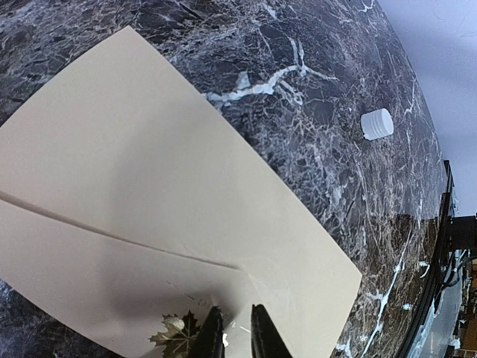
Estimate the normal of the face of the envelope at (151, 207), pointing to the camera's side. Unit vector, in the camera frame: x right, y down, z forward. (0.57, -0.15, -0.81)
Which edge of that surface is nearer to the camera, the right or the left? left
